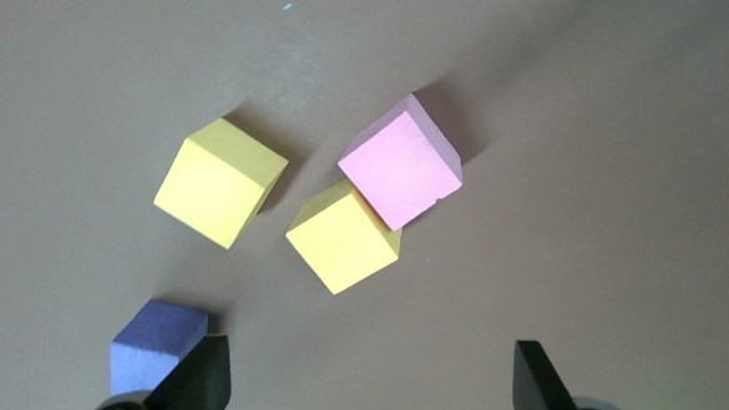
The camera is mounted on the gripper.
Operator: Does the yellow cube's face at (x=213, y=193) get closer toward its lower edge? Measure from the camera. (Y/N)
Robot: N
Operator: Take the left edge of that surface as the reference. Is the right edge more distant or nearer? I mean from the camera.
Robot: Nearer
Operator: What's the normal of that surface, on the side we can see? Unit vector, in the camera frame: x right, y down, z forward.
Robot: x=-0.14, y=0.39, z=-0.91
